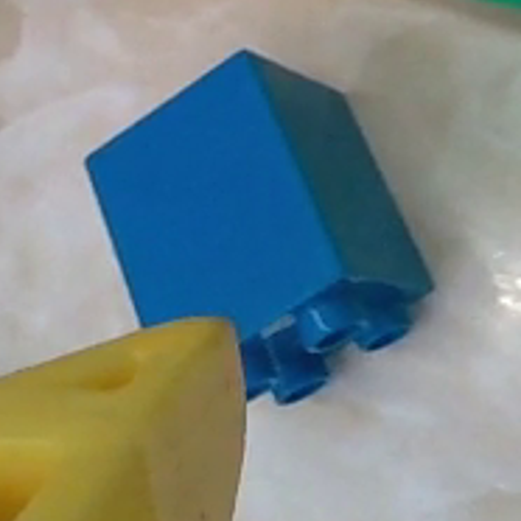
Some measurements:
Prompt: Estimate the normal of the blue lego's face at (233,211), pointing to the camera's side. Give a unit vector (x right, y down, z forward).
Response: (-0.52, -0.10, -0.85)

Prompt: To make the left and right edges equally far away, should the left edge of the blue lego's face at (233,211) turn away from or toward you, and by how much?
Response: Turn it toward me by 33°.

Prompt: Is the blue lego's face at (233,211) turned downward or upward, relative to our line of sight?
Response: Up.

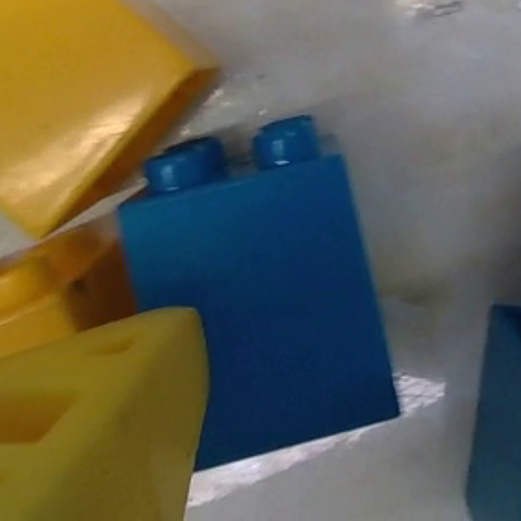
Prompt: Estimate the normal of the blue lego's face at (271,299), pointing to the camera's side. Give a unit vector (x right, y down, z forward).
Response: (-0.06, 0.28, -0.96)

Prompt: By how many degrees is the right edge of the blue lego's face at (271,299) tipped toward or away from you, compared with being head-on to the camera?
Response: Toward by 3°.

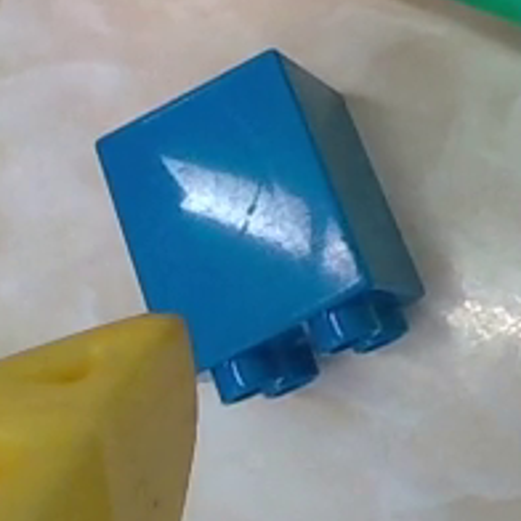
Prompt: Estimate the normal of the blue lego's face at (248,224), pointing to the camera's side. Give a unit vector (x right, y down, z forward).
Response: (-0.38, -0.08, -0.92)

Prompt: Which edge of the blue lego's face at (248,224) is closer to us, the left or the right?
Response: Right.

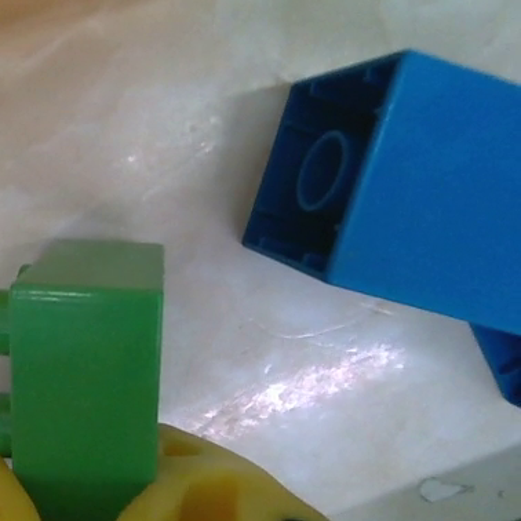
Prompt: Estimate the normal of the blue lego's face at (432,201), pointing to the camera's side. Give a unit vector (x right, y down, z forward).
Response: (0.37, 0.18, -0.91)

